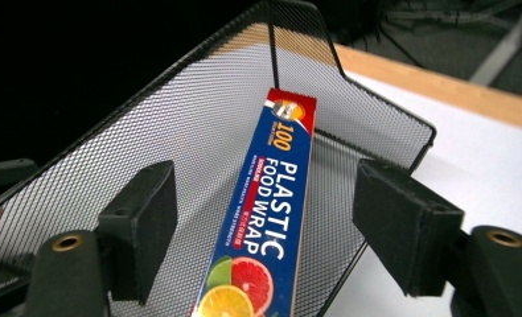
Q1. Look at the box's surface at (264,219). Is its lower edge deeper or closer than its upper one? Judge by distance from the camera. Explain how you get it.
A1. Normal (right, down, forward): x=0.08, y=-0.70, z=-0.71
Result: closer

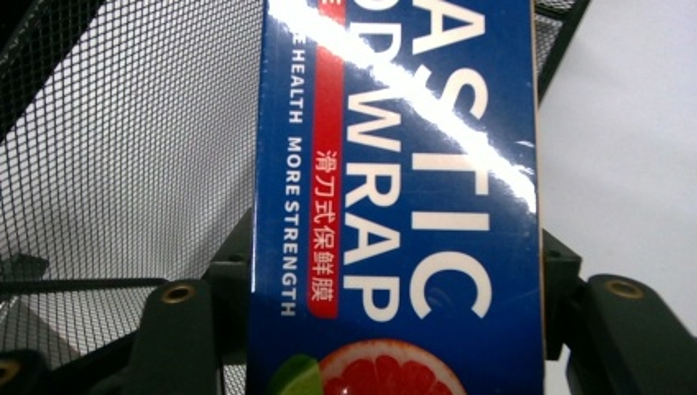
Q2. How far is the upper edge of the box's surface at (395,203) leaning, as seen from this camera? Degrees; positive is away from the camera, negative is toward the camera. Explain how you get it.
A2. Normal (right, down, forward): x=-0.02, y=-0.10, z=-1.00
Result: 5

